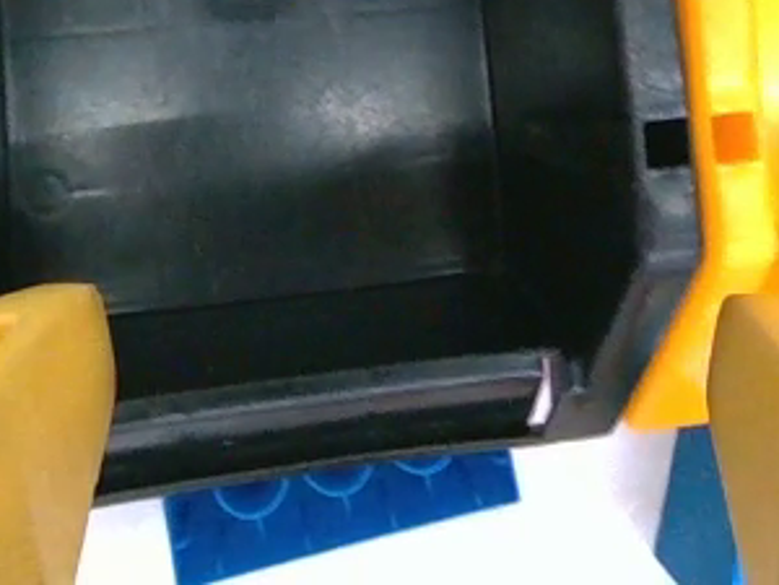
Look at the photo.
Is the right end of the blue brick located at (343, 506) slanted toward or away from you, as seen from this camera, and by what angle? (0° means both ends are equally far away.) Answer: 3° away
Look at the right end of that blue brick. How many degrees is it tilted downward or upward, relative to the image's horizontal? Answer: 10° up
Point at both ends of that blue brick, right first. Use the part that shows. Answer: (515, 474) and (166, 538)
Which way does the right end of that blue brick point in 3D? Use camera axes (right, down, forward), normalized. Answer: x=0.98, y=-0.14, z=0.11
